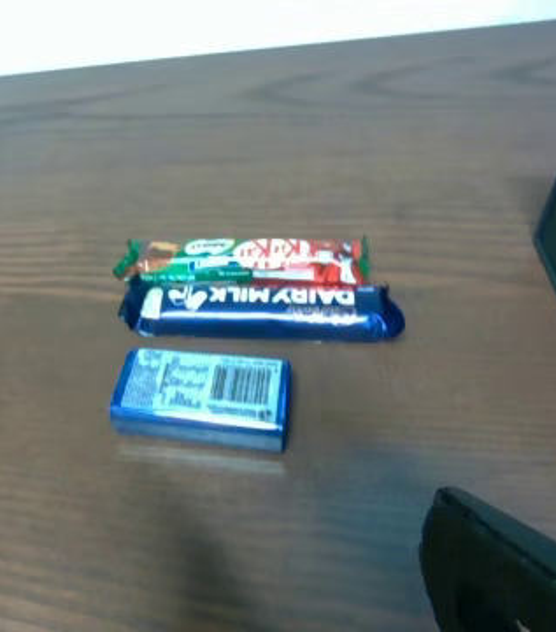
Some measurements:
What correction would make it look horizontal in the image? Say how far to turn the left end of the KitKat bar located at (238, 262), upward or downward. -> Turn it downward by 1 degree
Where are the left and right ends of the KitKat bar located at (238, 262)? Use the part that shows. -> (114, 259) and (368, 264)
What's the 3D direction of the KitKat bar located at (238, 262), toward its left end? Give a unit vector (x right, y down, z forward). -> [-1.00, -0.04, 0.05]
